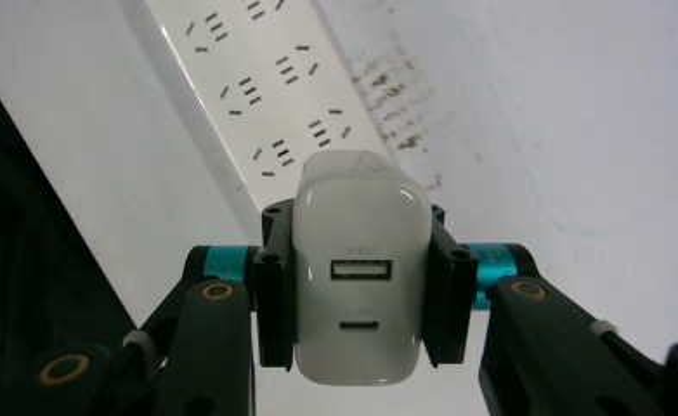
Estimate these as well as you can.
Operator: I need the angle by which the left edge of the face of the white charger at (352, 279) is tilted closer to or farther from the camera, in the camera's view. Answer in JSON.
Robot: {"direction": "closer", "degrees": 6}
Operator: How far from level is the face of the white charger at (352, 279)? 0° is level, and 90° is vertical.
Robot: 6°.
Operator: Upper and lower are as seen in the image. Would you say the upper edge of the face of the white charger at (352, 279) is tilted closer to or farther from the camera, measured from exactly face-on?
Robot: Closer.
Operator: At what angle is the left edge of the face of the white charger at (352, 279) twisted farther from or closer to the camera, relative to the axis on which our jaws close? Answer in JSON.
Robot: {"direction": "farther", "degrees": 1}
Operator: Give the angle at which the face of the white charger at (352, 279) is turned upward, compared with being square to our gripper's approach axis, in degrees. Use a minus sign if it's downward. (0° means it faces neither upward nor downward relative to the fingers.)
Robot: 5
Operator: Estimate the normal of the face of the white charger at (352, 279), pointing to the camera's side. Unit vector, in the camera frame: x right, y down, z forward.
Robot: [0.07, 0.23, -0.97]
